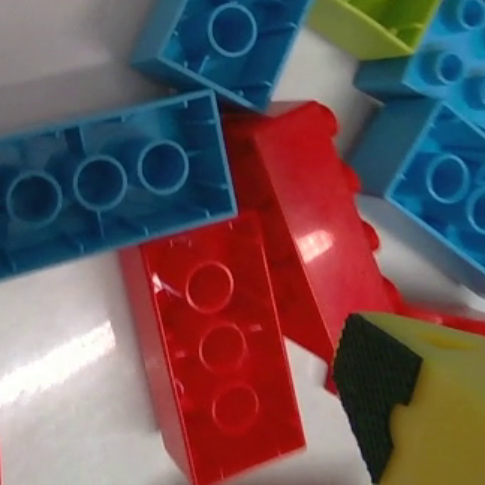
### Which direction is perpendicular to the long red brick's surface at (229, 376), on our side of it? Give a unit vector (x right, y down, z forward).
(0.47, 0.19, -0.86)

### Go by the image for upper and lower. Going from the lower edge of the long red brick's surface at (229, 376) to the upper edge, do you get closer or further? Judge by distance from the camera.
Closer

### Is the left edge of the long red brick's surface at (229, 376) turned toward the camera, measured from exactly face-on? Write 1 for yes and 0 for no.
1

